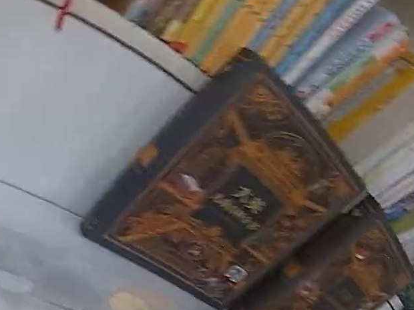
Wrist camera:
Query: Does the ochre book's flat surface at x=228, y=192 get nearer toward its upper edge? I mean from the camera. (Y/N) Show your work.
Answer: Normal (right, down, forward): [0.31, 0.42, -0.85]
Result: Y
